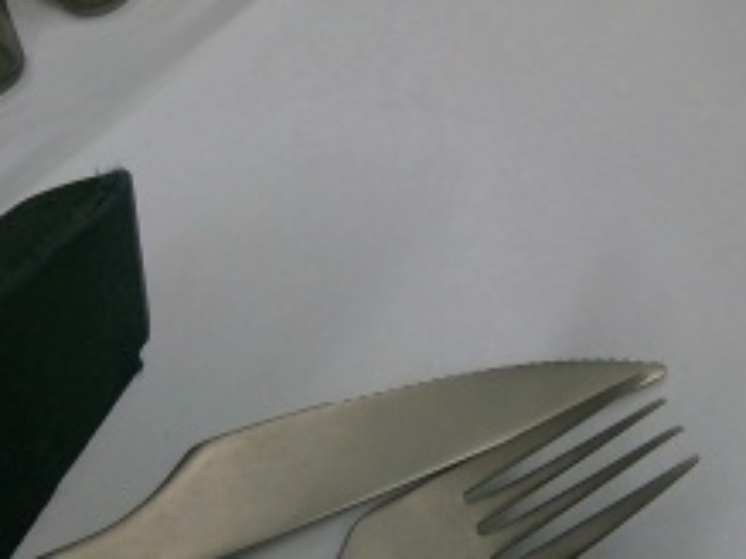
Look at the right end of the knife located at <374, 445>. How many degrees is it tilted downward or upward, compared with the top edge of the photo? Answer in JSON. {"direction": "up", "degrees": 18}
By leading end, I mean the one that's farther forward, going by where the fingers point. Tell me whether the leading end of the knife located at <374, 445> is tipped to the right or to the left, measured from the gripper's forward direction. right
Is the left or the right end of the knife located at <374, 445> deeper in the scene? right
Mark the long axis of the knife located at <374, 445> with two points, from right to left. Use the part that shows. <655, 352> and <48, 550>
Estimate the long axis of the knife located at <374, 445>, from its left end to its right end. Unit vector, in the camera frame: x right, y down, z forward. [0.95, -0.24, 0.19]
